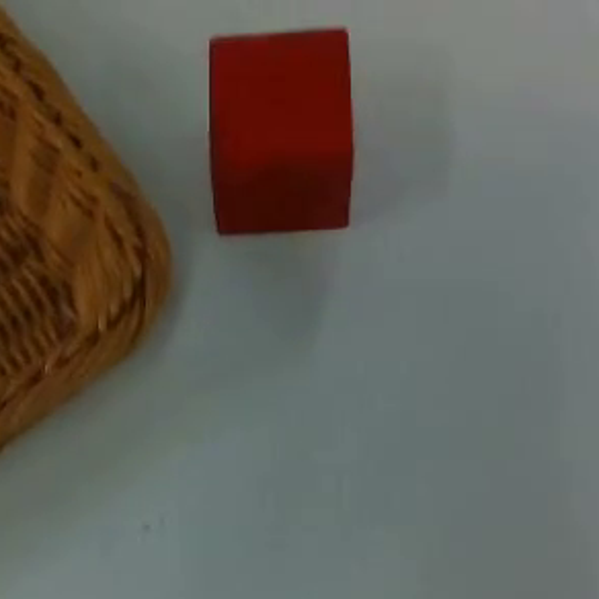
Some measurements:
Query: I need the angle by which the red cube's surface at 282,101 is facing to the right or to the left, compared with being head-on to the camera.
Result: Left by 2 deg.
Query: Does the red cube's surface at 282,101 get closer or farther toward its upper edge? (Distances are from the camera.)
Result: Farther.
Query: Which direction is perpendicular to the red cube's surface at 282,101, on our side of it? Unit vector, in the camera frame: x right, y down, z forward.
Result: x=0.00, y=-0.44, z=-0.90
